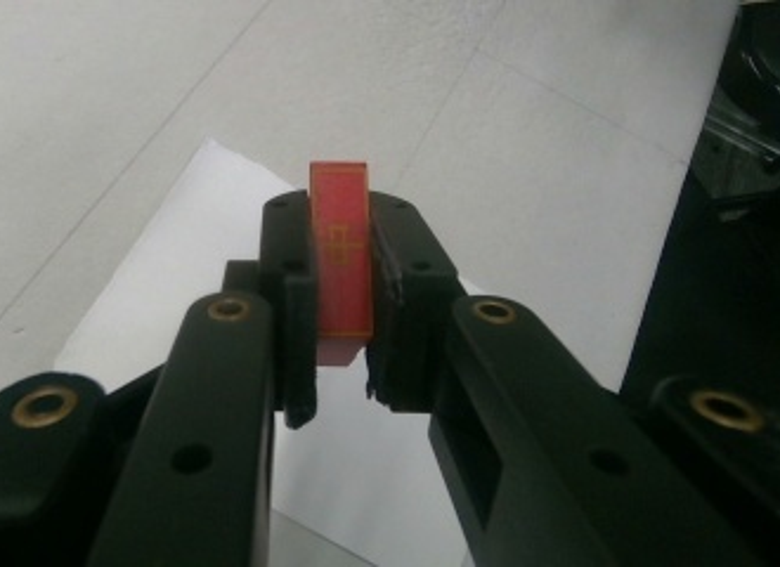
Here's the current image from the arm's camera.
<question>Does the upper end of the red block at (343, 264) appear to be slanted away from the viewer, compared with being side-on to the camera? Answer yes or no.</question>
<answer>Yes.</answer>
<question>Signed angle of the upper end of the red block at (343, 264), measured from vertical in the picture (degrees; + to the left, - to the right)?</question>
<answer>2</answer>
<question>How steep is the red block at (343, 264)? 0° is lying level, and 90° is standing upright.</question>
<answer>6°.</answer>
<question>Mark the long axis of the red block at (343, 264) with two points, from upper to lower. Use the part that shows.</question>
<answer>(339, 163) and (346, 365)</answer>
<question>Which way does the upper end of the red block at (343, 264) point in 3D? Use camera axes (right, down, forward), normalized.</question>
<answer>[-0.05, -0.97, 0.23]</answer>
